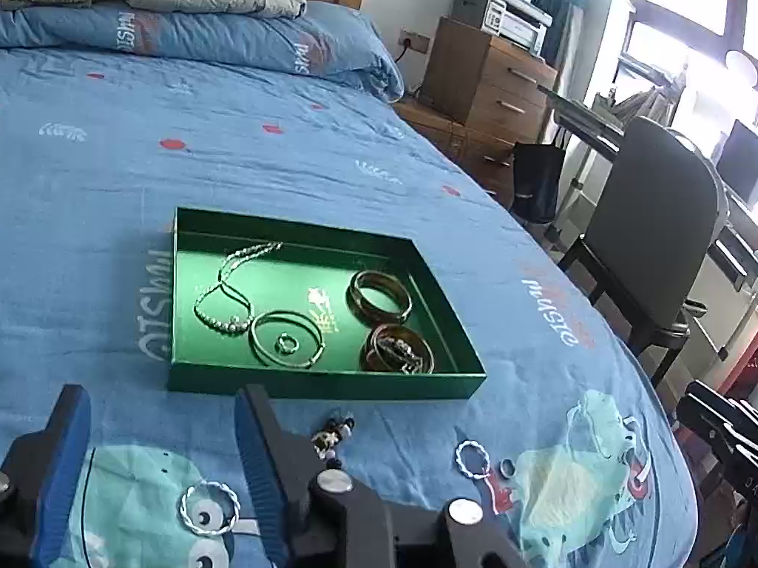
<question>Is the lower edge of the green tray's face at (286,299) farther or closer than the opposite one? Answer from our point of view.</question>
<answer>Closer.</answer>
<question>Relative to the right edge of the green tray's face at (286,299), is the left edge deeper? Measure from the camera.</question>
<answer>No.</answer>
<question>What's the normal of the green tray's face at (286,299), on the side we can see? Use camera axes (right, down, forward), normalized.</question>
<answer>x=0.39, y=-0.76, z=-0.53</answer>
